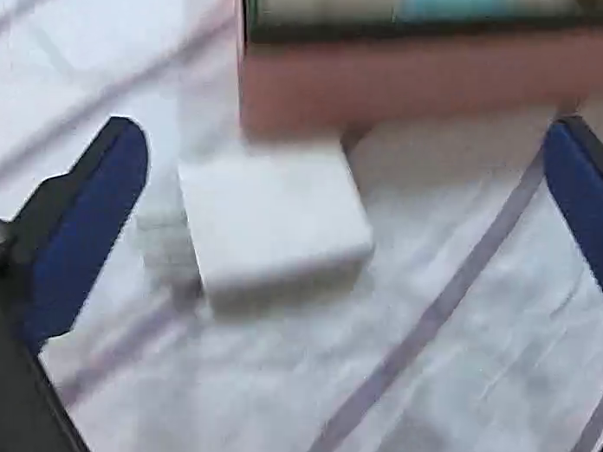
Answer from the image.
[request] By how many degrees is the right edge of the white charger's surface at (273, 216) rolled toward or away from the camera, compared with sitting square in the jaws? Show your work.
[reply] Normal (right, down, forward): [0.08, -0.29, -0.95]
Line between the fingertips: [1.00, 0.02, -0.06]
Result: 7° away
